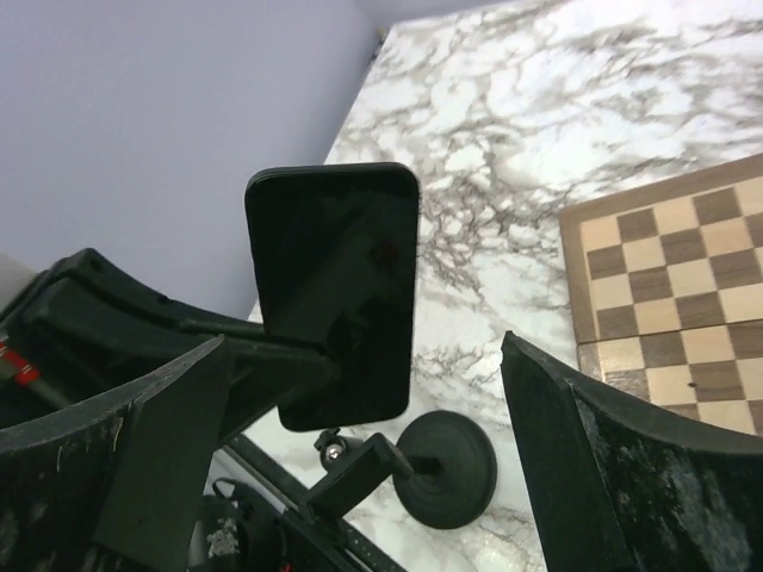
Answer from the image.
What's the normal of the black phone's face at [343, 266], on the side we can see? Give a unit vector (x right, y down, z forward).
(0.16, 0.54, -0.83)
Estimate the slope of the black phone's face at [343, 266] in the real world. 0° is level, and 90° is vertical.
70 degrees
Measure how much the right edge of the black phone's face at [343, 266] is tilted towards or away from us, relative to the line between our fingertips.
away by 9 degrees
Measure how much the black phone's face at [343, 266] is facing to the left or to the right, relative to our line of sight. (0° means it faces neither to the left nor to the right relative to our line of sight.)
right by 6 degrees
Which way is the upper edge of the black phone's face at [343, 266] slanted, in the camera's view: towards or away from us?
towards
